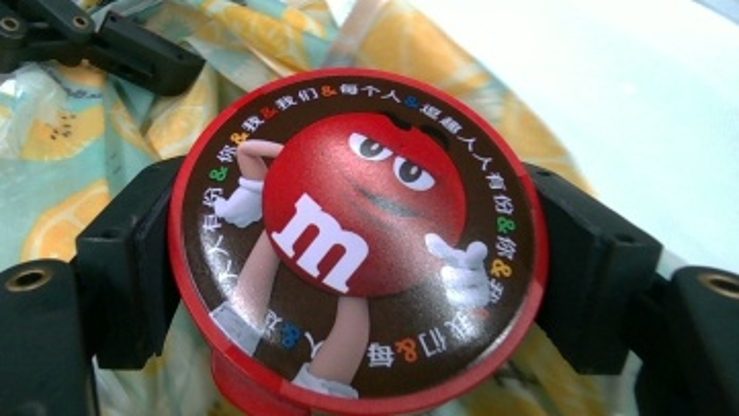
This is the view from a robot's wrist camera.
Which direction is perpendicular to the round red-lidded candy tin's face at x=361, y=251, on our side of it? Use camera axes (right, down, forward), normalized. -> (0.14, -0.38, -0.91)
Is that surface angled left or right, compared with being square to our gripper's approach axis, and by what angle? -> 0°
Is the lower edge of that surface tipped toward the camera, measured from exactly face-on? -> Yes
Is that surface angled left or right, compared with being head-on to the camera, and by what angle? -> 7° right
